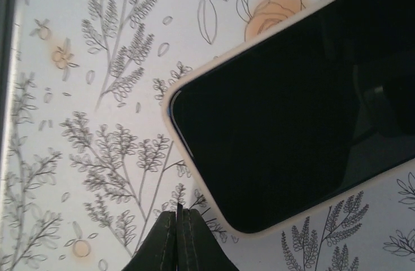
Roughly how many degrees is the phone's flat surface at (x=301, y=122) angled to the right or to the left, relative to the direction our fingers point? 2 degrees left
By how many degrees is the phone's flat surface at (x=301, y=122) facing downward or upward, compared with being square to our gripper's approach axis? 18 degrees up
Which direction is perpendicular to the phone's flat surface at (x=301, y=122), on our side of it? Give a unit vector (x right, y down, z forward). x=0.06, y=0.12, z=-0.99
